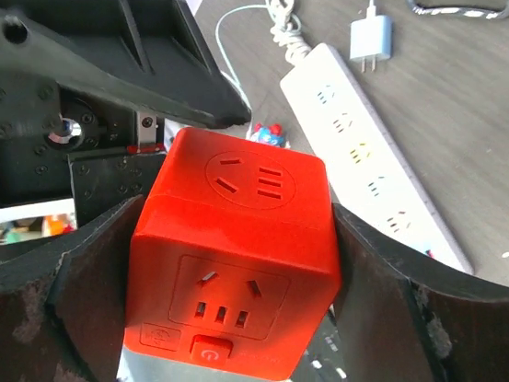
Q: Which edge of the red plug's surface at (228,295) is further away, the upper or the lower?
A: Lower
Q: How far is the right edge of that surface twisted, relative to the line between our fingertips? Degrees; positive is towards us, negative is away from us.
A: 3
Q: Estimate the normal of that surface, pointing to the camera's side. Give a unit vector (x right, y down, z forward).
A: x=-0.03, y=0.56, z=-0.83
